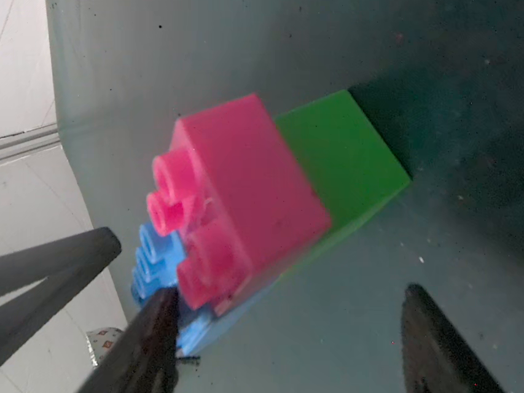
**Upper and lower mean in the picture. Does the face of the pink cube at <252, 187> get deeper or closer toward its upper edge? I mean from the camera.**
Deeper.

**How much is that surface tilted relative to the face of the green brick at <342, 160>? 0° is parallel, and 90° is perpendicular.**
2°.

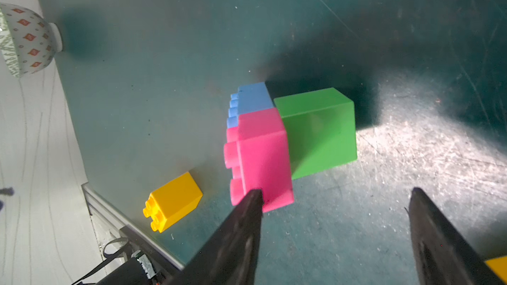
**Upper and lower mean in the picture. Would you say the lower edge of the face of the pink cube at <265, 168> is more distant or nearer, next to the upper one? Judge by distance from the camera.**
More distant.

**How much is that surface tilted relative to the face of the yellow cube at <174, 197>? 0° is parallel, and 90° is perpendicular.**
52°.

